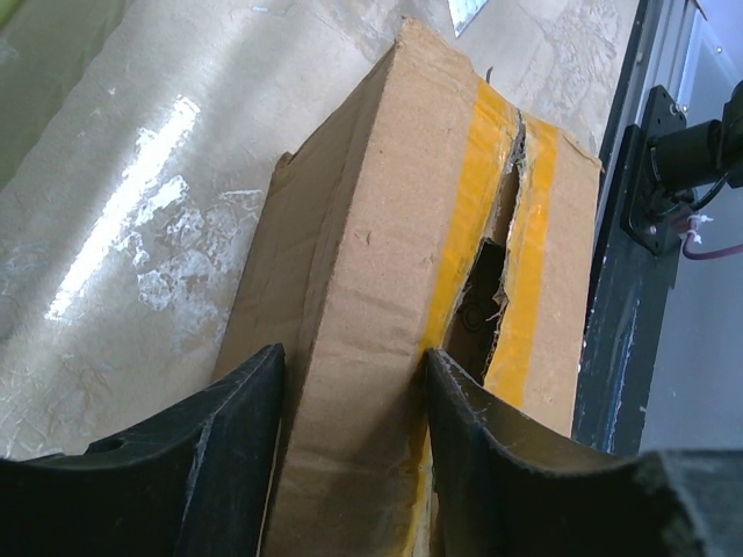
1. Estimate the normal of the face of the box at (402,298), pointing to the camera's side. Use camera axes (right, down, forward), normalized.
[0.51, -0.13, -0.85]
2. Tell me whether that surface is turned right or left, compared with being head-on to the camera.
Right
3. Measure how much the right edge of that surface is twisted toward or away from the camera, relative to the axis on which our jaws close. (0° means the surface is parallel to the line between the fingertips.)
Away from the camera by 31 deg
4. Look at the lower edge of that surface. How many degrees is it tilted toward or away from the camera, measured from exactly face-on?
Toward the camera by 6 deg
